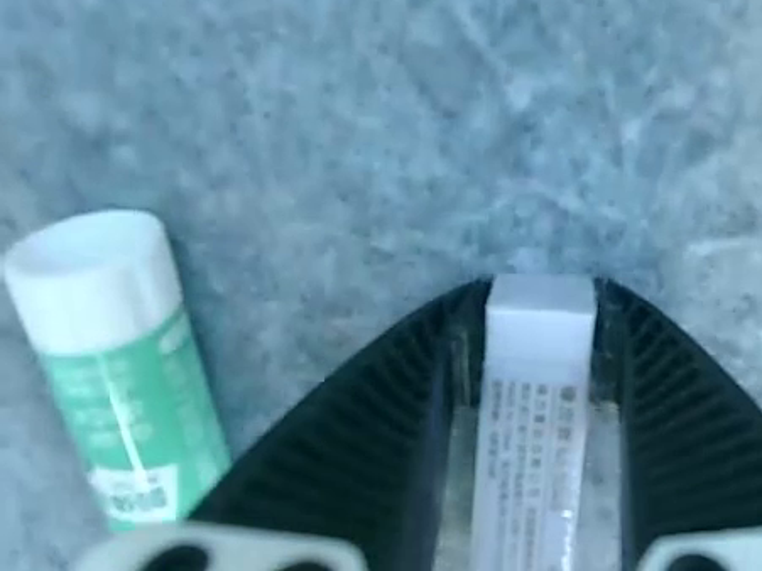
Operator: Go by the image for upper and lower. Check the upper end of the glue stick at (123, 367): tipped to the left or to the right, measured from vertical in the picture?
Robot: left
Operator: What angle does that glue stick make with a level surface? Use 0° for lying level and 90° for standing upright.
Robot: 1°
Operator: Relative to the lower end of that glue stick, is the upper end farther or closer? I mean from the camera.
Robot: closer
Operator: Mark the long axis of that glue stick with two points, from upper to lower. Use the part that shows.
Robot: (68, 218) and (179, 519)
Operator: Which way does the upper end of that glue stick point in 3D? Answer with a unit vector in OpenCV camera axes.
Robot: x=-0.17, y=-0.84, z=-0.51
